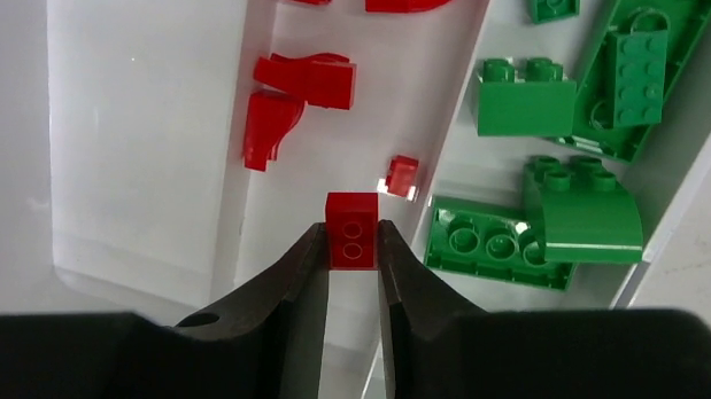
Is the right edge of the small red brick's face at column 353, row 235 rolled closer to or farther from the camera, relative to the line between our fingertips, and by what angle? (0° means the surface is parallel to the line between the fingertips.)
0 degrees
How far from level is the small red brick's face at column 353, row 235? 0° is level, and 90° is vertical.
9 degrees
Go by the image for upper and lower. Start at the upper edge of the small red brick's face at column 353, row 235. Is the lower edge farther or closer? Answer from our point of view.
Farther
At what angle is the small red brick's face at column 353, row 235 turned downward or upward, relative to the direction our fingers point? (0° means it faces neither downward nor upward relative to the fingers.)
35 degrees up
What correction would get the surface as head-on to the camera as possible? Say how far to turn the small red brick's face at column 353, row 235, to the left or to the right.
Turn it 3 degrees right
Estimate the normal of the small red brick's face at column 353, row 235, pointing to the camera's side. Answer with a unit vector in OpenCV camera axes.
x=-0.04, y=0.32, z=-0.95
